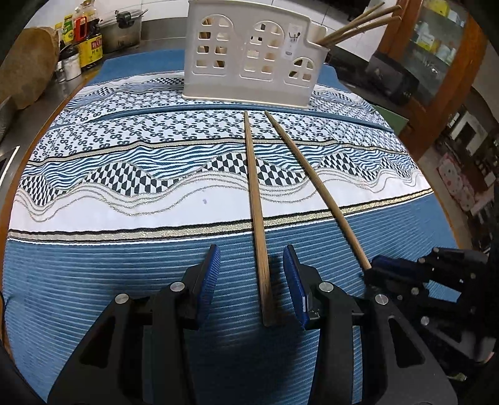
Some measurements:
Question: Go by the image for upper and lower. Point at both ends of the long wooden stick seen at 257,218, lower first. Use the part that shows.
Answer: 269,325 and 244,111

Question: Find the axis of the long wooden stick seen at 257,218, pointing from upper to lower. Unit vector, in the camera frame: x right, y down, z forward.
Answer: [0.08, 0.84, -0.54]

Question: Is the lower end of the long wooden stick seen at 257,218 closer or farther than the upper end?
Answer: closer

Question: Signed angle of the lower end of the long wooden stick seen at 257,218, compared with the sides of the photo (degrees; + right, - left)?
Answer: 7

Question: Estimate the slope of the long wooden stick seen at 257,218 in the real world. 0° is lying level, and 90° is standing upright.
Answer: 1 degree

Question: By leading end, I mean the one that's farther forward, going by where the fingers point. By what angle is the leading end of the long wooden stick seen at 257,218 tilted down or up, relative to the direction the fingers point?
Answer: 42 degrees up

